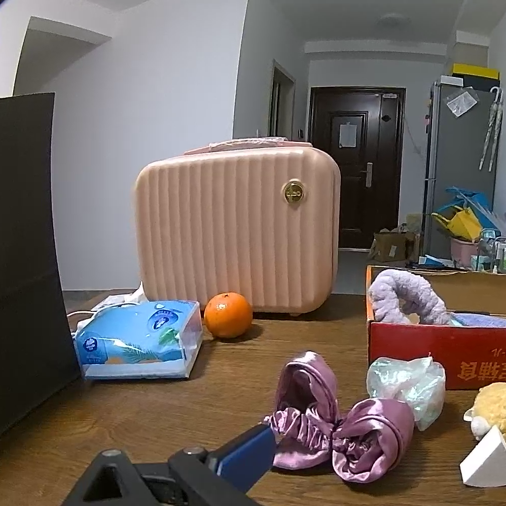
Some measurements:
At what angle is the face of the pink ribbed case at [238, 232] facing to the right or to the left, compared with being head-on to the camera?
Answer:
20 degrees to the left
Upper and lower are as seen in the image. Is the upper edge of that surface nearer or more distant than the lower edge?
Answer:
nearer
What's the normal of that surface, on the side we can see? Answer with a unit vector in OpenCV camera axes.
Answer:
x=-0.31, y=0.19, z=-0.93
